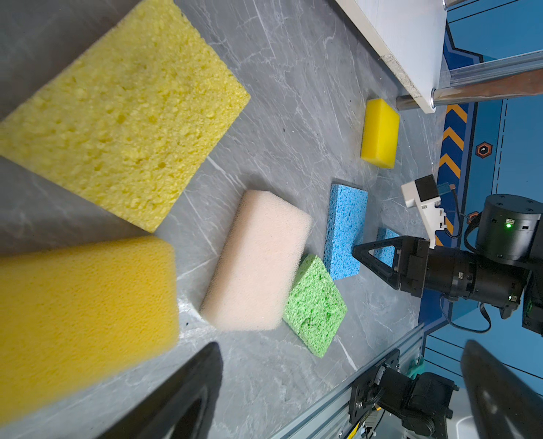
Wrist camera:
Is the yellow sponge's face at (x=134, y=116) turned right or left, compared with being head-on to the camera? Right.
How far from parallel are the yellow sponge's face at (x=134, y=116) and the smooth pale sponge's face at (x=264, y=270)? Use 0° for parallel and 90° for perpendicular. 2°.
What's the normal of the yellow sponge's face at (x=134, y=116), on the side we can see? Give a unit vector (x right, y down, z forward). [0.60, 0.12, -0.79]
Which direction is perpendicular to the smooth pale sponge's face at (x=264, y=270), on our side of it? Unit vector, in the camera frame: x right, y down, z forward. [0.58, 0.11, -0.81]
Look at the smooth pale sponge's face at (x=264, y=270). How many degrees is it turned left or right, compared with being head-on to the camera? Right by 36°.
